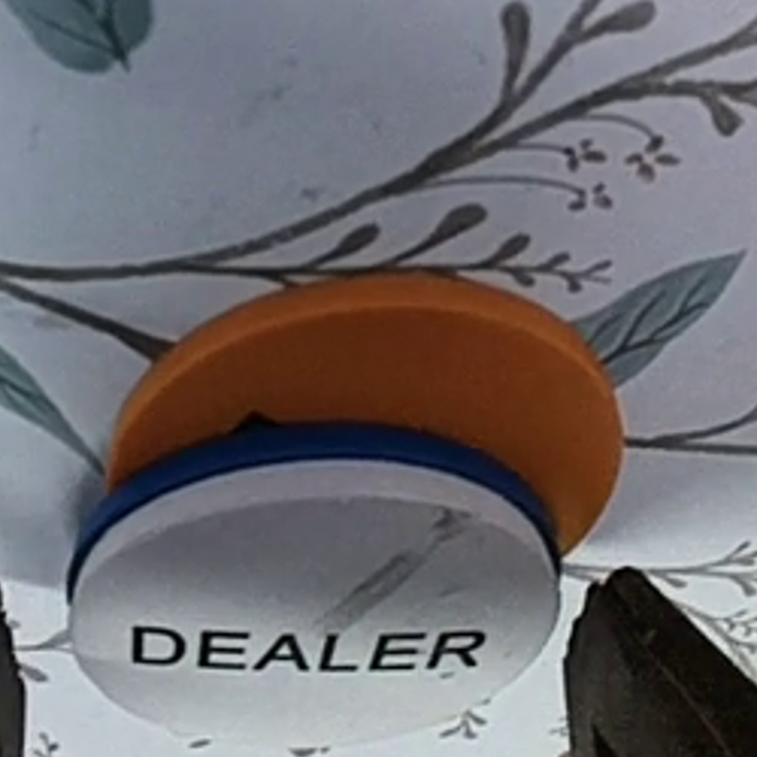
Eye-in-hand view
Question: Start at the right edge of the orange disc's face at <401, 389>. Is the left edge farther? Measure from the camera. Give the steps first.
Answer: Normal (right, down, forward): [0.12, 0.64, -0.76]
Result: no

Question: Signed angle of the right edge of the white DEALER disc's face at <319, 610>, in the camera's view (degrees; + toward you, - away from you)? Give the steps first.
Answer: Normal (right, down, forward): [0.11, 0.64, -0.76]
Result: -5

